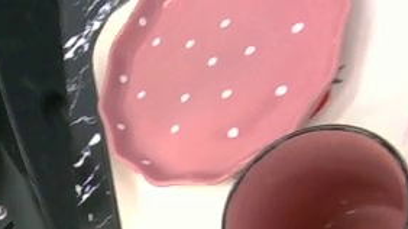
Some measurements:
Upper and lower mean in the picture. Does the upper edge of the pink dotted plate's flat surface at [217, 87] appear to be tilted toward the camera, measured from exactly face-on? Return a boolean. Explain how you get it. Normal (right, down, forward): (-0.45, -0.42, -0.79)
Result: False
